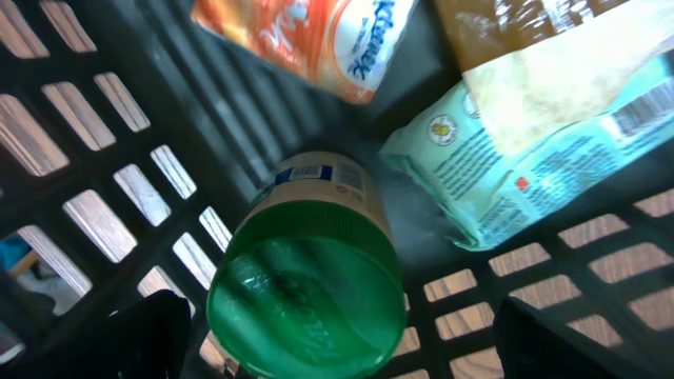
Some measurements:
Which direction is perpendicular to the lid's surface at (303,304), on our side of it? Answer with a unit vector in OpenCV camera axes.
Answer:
x=-0.01, y=0.28, z=-0.96
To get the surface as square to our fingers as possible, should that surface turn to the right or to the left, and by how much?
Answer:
0 deg.
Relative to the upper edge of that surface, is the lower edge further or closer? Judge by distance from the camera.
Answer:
Further.
